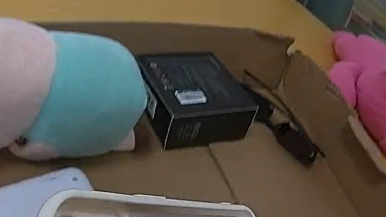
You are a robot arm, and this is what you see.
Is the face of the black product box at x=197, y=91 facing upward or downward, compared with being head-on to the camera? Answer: upward
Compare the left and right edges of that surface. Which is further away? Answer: the right edge
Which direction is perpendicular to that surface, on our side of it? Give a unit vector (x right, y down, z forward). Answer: x=0.27, y=-0.74, z=-0.61
